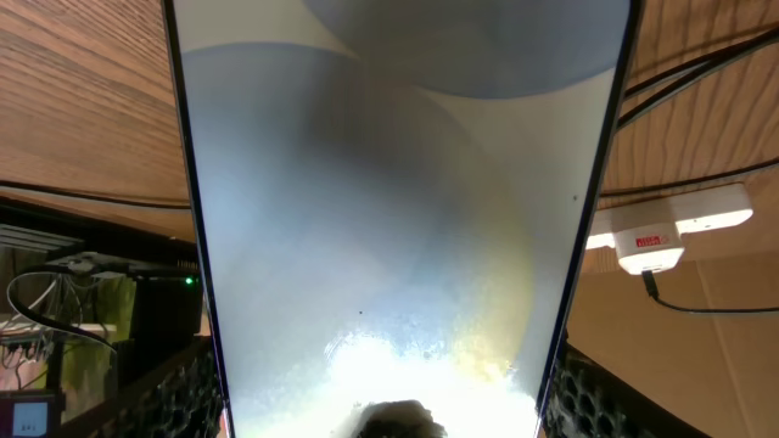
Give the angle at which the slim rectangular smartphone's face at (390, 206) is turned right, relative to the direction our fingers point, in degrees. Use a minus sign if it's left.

-3

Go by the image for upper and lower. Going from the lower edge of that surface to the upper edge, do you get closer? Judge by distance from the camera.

Yes

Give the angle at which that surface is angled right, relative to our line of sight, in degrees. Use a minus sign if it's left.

-3

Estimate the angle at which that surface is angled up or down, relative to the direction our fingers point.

Up by 5°

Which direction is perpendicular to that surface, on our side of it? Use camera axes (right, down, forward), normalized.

x=-0.05, y=0.35, z=-0.93

